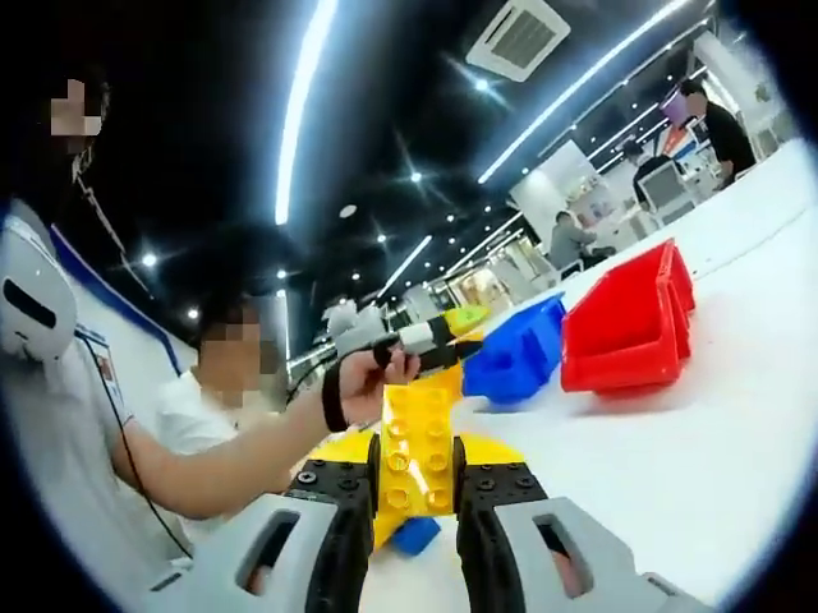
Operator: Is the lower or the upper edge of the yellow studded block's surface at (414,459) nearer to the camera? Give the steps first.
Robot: Normal (right, down, forward): x=-0.03, y=-0.80, z=-0.60
Result: The lower edge
